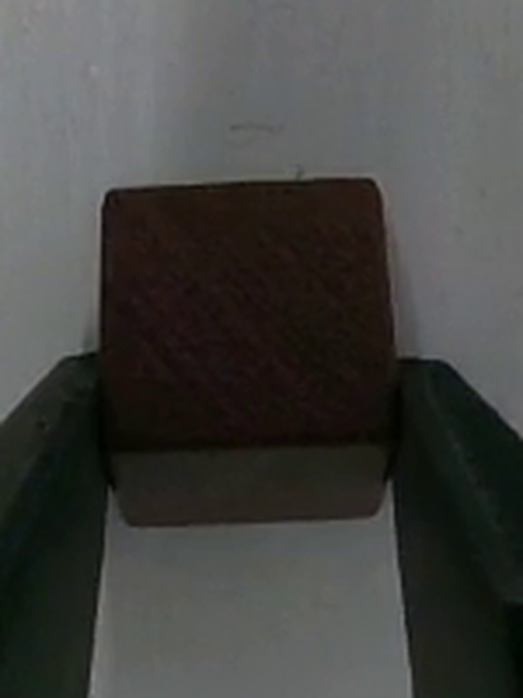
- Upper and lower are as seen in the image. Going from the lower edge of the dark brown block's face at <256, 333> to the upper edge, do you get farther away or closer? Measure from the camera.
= Farther away
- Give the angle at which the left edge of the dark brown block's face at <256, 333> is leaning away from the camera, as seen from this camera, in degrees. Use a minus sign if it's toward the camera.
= 0
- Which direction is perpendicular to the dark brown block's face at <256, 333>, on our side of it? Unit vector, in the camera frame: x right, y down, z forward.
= x=0.00, y=-0.16, z=-0.99
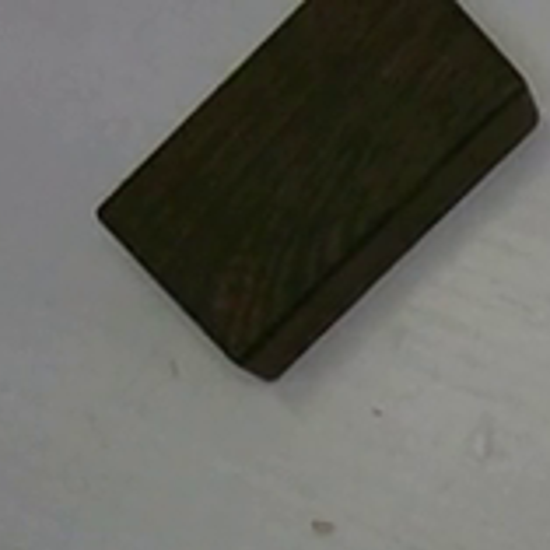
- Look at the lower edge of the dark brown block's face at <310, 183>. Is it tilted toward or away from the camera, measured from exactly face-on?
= Toward the camera
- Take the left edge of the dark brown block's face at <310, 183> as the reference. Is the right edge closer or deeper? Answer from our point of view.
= Closer
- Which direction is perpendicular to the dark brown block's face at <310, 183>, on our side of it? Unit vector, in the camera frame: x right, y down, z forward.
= x=-0.35, y=-0.16, z=-0.92
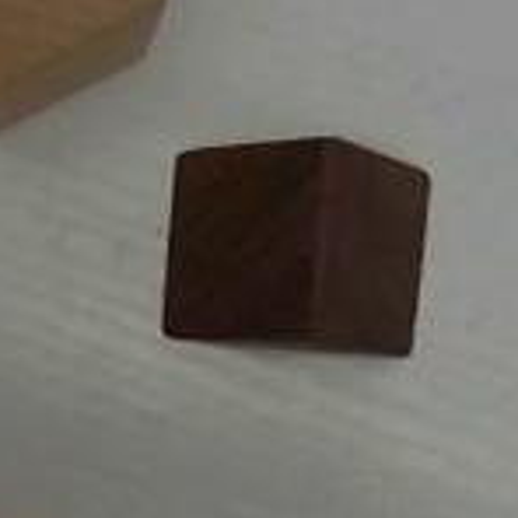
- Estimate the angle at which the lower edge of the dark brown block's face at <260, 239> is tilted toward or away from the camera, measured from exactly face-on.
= Toward the camera by 7 degrees
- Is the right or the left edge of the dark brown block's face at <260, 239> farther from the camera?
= The left edge
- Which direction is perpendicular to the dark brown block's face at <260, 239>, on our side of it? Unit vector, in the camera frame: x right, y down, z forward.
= x=-0.14, y=-0.10, z=-0.98
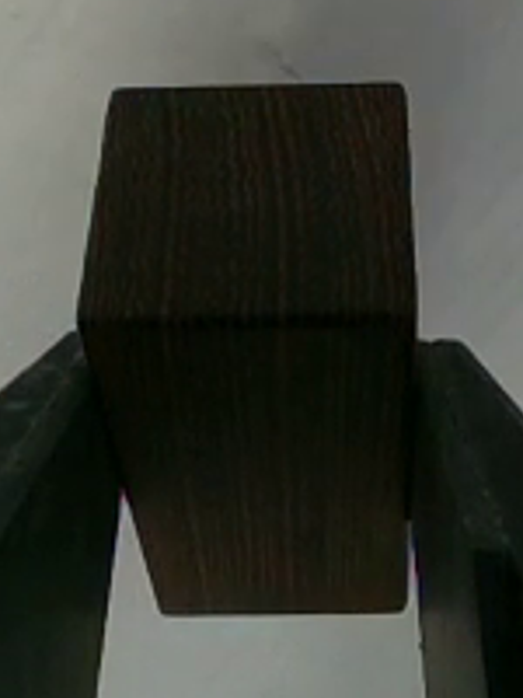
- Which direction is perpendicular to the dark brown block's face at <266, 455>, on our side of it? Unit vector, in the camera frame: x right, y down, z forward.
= x=-0.04, y=0.78, z=-0.62
